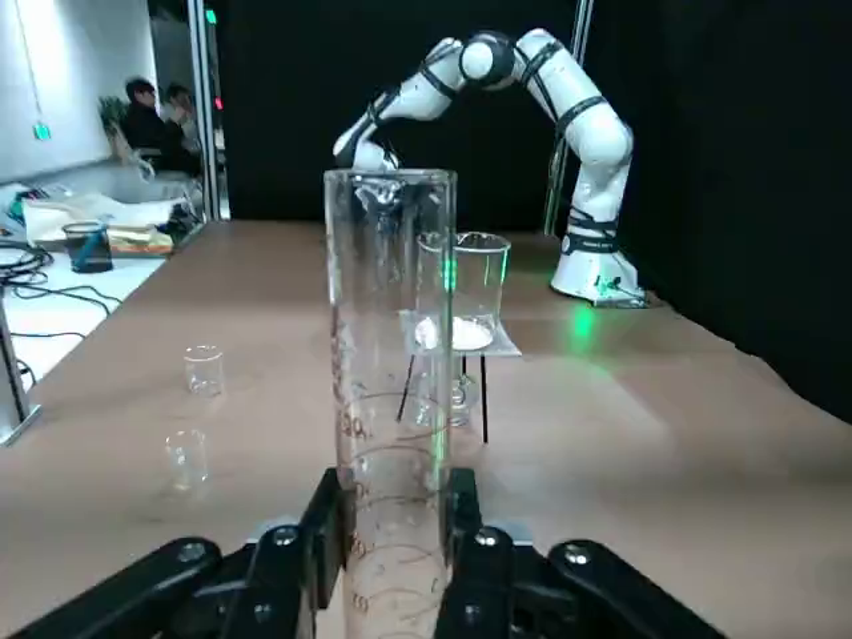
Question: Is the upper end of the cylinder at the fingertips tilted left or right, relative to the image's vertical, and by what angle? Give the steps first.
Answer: Ends: upper (381, 170); lower (402, 638)
Result: Left by 3 degrees.

